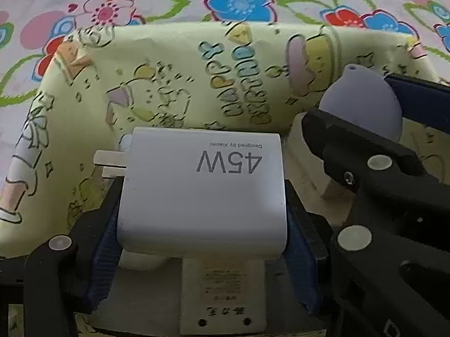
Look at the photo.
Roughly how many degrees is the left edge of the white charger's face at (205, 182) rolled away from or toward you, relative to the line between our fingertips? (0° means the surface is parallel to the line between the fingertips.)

0°

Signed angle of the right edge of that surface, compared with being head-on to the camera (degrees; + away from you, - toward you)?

2

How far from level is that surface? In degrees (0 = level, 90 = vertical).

3°

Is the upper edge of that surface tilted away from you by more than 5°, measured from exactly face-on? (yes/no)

Yes

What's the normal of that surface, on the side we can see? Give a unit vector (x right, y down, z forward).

[0.08, -0.45, -0.89]

